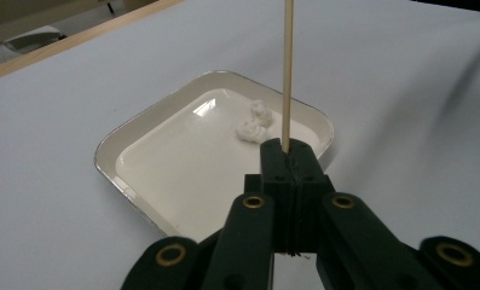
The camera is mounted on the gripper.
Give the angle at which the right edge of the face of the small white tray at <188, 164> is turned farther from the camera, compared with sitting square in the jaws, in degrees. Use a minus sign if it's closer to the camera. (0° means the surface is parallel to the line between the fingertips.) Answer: -3
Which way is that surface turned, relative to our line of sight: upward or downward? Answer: Up
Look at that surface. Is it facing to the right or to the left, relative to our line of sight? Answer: Left
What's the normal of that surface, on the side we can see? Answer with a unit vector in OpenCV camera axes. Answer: x=-0.09, y=-0.66, z=-0.75
